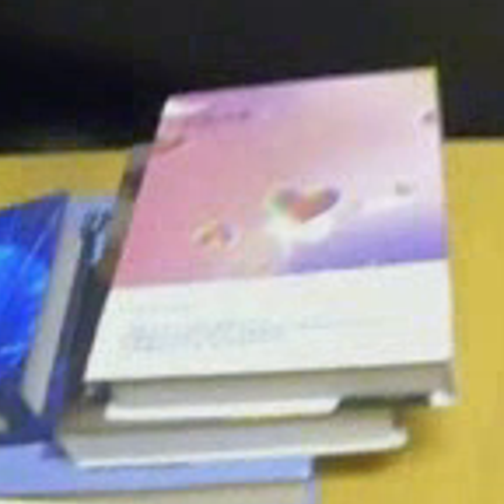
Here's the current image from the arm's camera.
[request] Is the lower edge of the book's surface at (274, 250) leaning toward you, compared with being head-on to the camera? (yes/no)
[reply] Yes.
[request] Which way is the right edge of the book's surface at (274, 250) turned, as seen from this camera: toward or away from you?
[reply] Toward.
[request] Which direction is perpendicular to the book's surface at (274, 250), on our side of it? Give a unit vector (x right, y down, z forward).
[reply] [-0.19, -0.77, -0.61]
